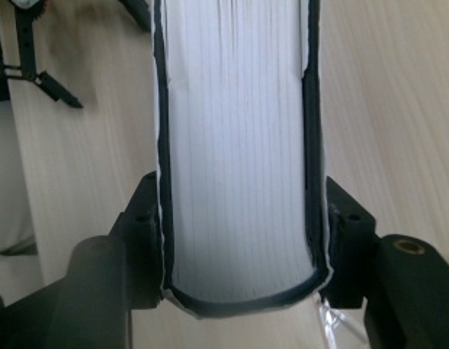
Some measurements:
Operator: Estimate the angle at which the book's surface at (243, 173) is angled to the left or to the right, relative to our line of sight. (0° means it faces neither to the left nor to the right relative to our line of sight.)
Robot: 4 deg right
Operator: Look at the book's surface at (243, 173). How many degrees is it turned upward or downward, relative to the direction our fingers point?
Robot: 16 deg up
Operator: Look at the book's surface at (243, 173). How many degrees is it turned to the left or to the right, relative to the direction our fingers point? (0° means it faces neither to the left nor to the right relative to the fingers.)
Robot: 4 deg left
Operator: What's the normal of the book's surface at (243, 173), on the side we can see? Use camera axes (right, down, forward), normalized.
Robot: (0.01, 0.04, -1.00)
